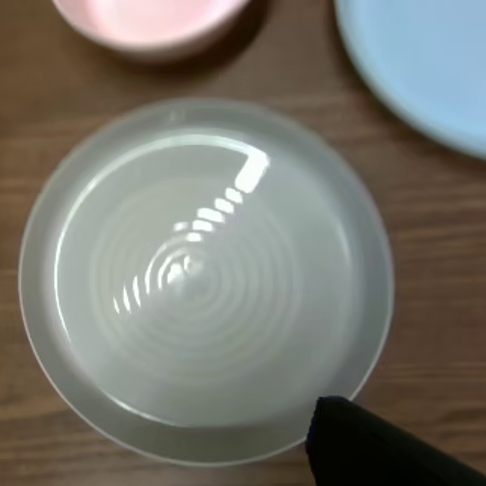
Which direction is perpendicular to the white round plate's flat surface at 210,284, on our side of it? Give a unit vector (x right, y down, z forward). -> (0.04, -0.04, -1.00)
